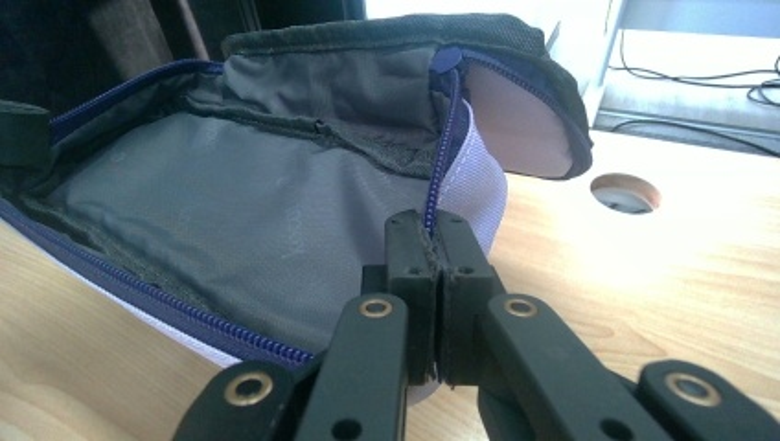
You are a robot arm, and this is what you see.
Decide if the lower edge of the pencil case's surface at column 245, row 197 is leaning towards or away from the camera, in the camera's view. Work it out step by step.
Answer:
Normal (right, down, forward): x=-0.11, y=-0.65, z=-0.75
Result: Towards the camera
